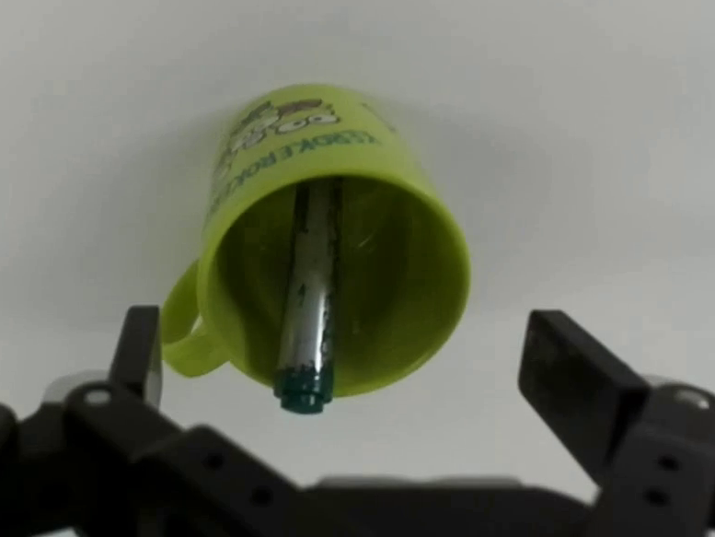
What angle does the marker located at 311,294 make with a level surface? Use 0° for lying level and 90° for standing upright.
56°
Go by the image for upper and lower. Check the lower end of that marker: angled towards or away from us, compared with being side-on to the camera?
Towards
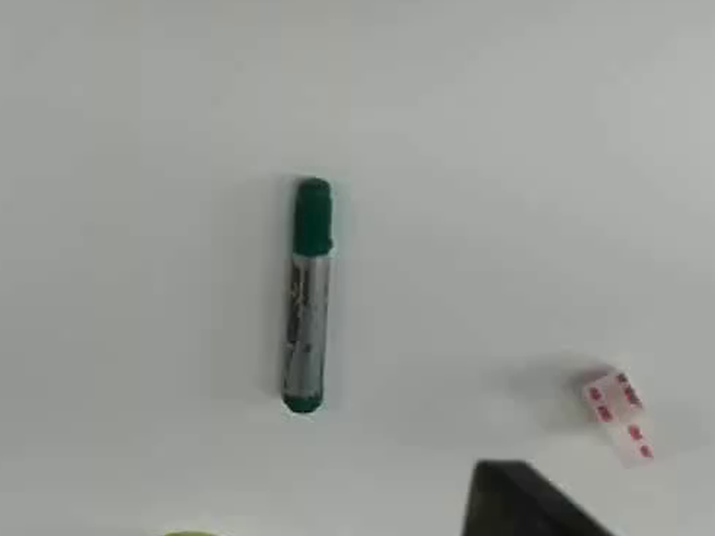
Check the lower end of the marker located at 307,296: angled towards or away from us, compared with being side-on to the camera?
Away
